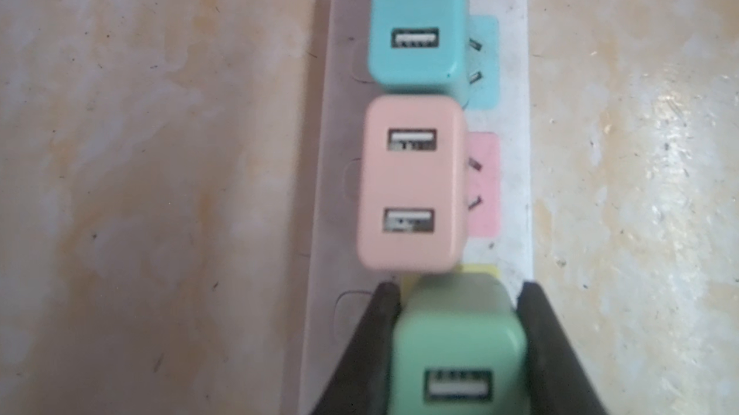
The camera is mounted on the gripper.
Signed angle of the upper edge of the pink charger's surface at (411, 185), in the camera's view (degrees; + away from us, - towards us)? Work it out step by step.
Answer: Normal (right, down, forward): x=-0.22, y=0.06, z=-0.97
Result: -1
